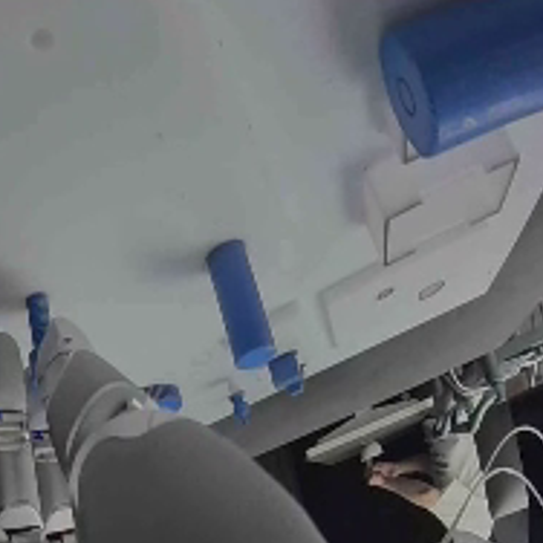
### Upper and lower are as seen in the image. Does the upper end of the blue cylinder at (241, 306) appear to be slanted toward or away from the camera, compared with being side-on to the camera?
Away

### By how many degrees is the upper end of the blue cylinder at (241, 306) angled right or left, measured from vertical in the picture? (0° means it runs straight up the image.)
Left by 16 degrees

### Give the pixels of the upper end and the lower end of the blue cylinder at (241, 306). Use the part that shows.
(223, 243) and (258, 368)

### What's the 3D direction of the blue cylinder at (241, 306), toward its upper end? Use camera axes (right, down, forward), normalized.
x=-0.32, y=-0.82, z=0.48

